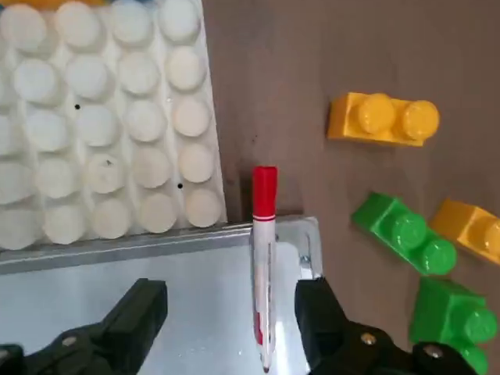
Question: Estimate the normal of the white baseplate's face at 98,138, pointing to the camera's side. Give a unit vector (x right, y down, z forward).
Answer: [0.08, 0.12, -0.99]

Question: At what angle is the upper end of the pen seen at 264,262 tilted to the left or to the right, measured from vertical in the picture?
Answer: 0°

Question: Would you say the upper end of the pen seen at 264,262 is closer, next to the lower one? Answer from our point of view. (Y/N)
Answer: Y

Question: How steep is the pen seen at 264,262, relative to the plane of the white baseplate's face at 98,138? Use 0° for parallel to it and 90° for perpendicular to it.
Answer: 12°

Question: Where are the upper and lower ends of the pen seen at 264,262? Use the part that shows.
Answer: 263,166 and 265,372

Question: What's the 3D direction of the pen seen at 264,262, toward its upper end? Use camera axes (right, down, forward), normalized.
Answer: [-0.02, -0.95, -0.32]

